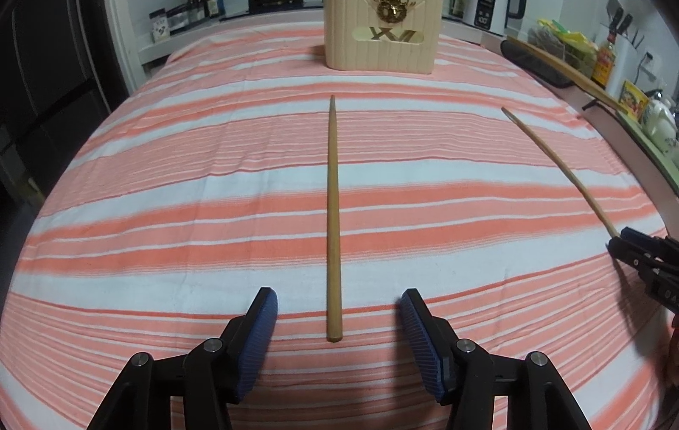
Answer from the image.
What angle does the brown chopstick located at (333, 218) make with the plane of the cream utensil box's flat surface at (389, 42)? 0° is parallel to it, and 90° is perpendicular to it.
86 degrees
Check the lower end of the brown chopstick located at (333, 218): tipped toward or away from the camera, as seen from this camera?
toward the camera
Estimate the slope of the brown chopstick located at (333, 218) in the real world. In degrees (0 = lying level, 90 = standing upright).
1 degree
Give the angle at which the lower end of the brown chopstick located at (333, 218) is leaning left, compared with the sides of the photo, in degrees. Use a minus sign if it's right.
-1
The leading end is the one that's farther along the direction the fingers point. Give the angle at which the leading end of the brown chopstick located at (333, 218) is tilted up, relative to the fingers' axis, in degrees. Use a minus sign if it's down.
37
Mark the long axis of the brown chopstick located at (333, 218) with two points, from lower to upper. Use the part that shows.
(335, 342) and (332, 95)
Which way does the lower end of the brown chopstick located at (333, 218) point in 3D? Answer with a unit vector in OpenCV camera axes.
[0.02, 0.76, -0.65]
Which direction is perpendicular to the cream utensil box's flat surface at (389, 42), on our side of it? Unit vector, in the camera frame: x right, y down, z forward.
[0.09, 0.75, -0.66]
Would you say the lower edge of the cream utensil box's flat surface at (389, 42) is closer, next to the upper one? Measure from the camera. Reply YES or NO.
NO
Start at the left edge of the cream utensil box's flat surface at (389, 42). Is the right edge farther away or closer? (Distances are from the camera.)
farther away
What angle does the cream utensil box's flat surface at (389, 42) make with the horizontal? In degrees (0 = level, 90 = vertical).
88 degrees
